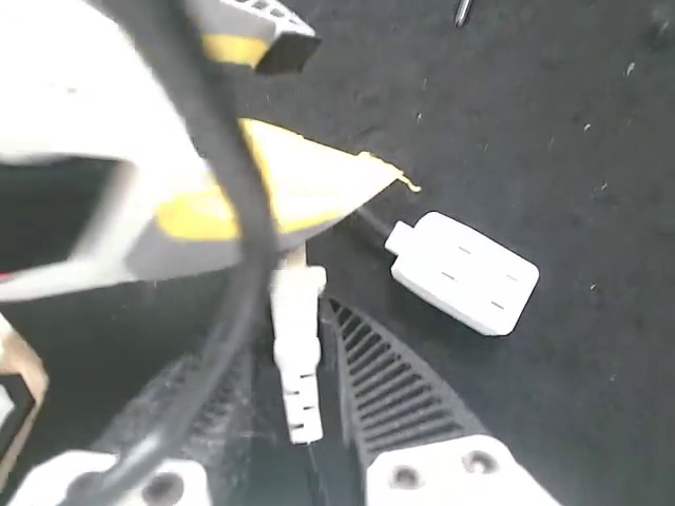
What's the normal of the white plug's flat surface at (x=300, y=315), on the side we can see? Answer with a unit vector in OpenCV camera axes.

x=0.36, y=0.08, z=-0.93

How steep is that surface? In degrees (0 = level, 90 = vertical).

24 degrees

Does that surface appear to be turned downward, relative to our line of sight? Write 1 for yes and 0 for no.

1

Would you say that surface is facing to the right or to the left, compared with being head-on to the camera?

To the right

